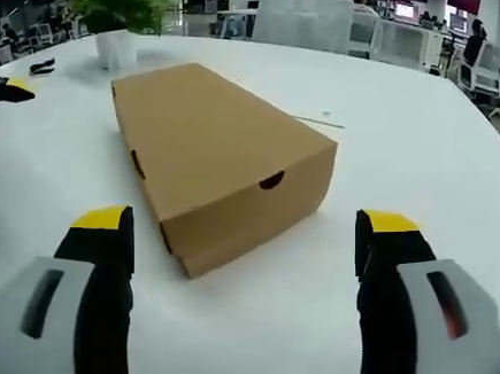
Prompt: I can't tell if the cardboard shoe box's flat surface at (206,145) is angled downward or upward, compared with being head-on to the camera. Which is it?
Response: Up.

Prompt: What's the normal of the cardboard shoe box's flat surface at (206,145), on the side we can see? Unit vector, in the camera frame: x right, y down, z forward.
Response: [0.03, -0.71, -0.70]

